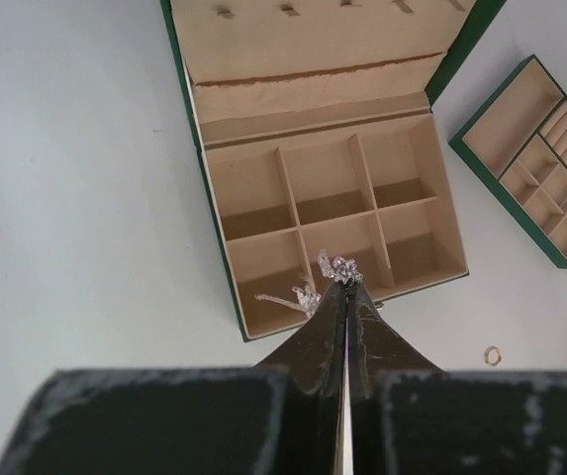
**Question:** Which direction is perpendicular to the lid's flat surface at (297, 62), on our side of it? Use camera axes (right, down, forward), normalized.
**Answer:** (0.25, 0.94, -0.25)

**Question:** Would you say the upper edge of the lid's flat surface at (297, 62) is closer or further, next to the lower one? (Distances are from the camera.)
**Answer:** closer

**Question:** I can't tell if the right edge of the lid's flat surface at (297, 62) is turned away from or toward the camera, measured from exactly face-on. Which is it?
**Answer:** away

